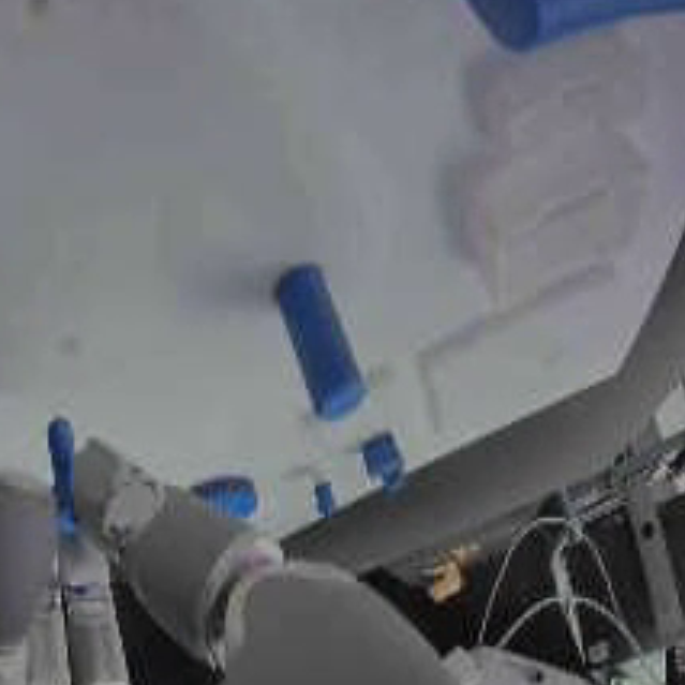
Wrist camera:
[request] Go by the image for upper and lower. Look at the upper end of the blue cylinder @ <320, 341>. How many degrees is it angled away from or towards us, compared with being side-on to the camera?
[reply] away by 35°
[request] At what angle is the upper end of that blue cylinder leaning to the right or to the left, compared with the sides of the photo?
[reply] left by 21°
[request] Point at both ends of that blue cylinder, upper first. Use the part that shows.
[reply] <291, 269> and <346, 414>
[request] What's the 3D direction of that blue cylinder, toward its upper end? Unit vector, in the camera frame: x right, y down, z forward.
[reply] [-0.35, -0.76, 0.54]
